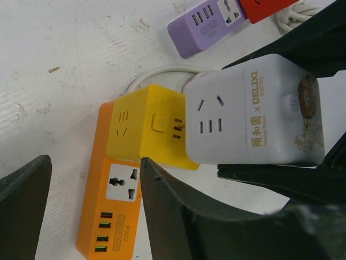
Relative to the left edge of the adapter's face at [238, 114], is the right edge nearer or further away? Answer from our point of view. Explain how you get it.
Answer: Normal (right, down, forward): x=-0.68, y=-0.12, z=-0.72
Result: Nearer
